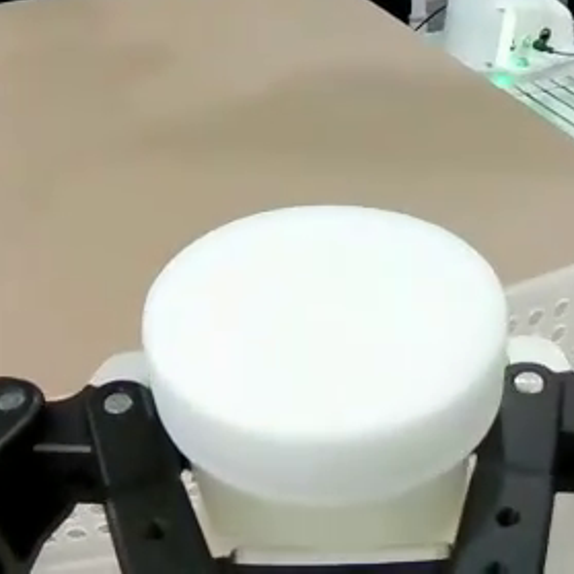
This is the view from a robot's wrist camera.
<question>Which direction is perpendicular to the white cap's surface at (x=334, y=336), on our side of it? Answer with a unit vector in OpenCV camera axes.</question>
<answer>x=-0.12, y=-0.76, z=-0.63</answer>
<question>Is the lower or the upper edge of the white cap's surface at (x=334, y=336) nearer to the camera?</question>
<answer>Lower.</answer>
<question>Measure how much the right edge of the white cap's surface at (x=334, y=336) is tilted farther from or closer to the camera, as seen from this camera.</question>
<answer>Closer by 7 degrees.</answer>
